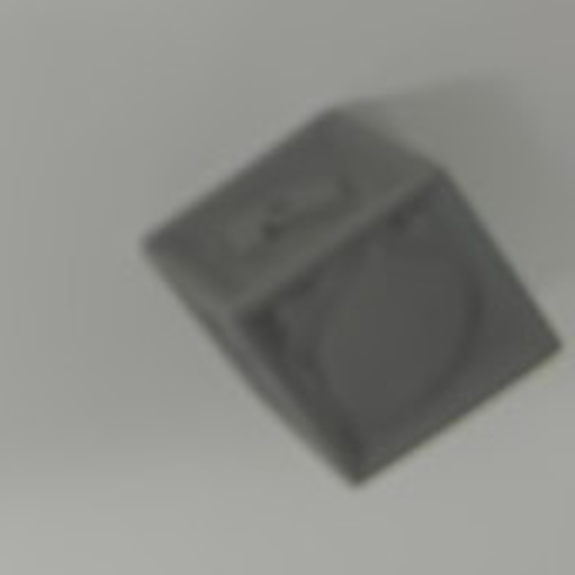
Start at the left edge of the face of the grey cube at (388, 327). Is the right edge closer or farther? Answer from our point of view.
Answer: farther
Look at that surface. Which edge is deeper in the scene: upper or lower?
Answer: lower
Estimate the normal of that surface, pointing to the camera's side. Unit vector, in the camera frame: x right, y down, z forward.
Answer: [0.39, 0.33, -0.86]
